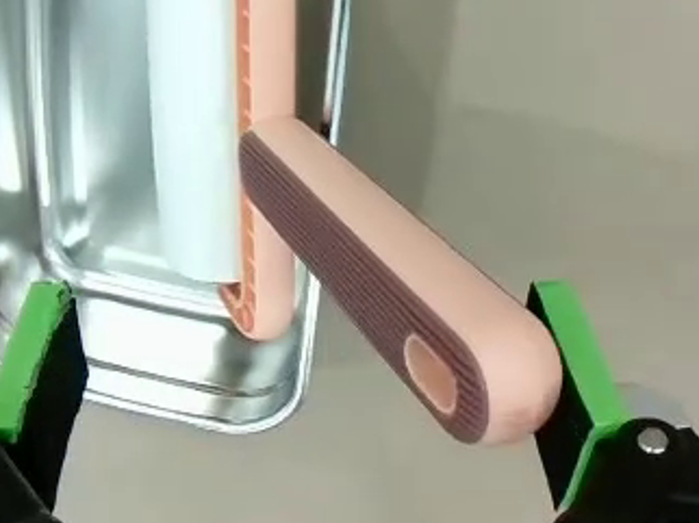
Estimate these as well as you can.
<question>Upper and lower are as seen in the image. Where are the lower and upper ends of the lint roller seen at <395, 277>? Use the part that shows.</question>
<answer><537, 428> and <254, 125></answer>
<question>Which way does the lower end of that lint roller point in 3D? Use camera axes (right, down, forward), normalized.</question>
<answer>(0.44, 0.51, -0.73)</answer>
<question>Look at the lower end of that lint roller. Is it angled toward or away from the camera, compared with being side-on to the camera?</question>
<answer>toward</answer>
